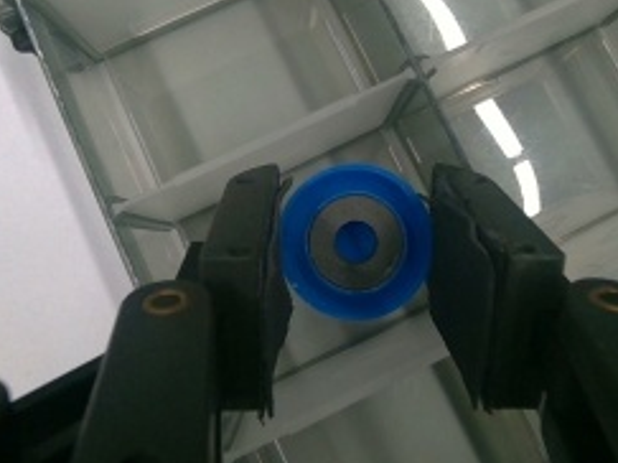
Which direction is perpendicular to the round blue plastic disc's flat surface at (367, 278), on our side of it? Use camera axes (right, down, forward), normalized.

[-0.01, 0.10, -0.99]

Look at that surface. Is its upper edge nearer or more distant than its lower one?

nearer

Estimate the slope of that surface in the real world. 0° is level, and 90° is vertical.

8°

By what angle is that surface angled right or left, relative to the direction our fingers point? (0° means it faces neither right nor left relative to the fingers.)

left by 1°

